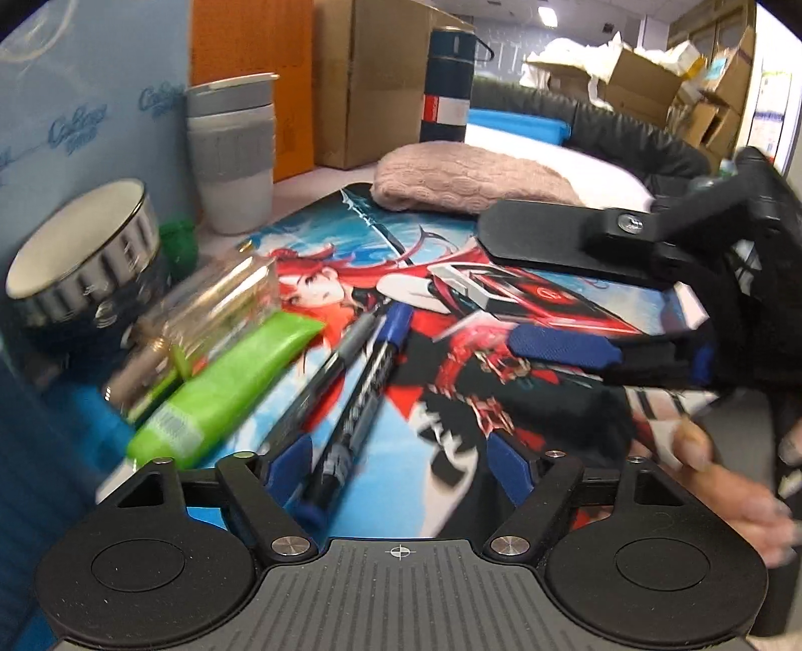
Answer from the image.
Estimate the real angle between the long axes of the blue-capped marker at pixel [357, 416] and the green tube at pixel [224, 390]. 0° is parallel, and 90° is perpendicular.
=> 9 degrees
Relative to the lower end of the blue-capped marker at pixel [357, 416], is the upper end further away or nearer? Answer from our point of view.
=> Further away
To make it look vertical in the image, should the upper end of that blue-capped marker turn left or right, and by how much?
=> Turn it left by 24 degrees
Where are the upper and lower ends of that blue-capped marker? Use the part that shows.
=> [407, 304] and [308, 528]
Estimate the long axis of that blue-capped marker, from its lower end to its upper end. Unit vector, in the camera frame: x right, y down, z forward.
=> (0.26, -0.60, 0.76)
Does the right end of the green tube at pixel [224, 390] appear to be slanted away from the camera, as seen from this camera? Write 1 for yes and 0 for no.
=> 1
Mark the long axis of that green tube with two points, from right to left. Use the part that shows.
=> [312, 309] and [142, 474]
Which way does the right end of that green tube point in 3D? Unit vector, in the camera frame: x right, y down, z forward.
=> (0.36, -0.49, 0.79)
